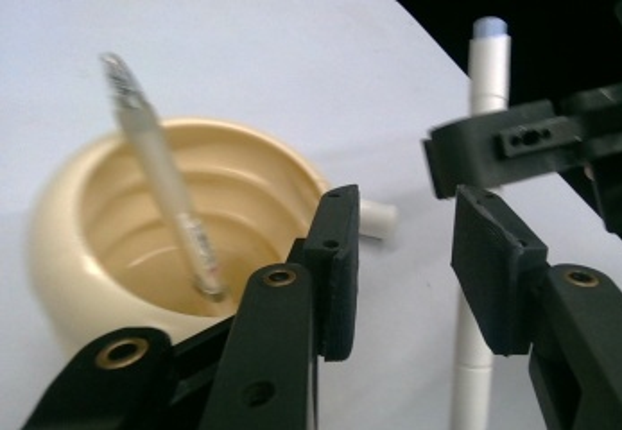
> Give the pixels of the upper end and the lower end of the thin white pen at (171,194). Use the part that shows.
(107,54) and (226,315)
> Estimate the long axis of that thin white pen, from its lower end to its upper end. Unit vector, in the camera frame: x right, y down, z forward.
(-0.21, -0.85, -0.49)
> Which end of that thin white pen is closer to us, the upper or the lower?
upper
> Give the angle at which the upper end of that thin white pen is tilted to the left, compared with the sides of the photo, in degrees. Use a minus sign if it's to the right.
24
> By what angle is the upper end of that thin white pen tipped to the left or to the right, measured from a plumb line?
29° left
